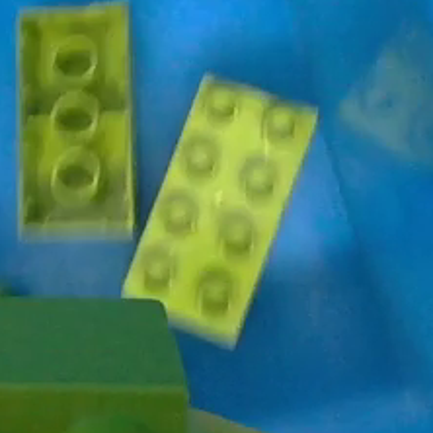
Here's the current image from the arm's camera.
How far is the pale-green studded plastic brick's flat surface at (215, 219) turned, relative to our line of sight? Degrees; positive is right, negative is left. 0
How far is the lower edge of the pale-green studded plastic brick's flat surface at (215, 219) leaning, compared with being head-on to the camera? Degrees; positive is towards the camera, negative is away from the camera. 3
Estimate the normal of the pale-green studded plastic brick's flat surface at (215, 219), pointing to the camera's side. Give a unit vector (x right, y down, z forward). [0.00, -0.05, -1.00]
